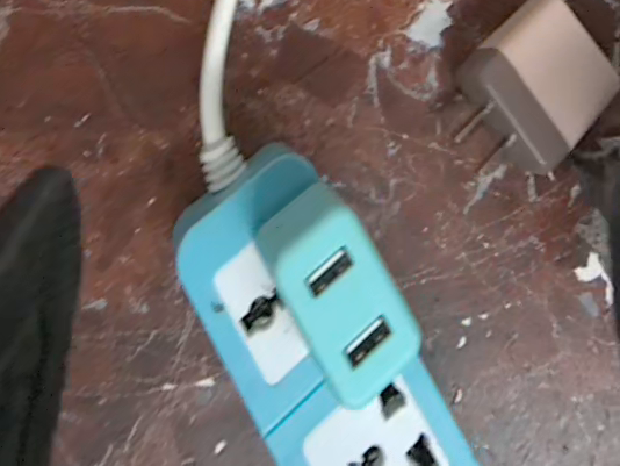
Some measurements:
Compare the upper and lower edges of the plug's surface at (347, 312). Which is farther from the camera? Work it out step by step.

Normal (right, down, forward): [0.17, 0.18, -0.97]
Result: the lower edge

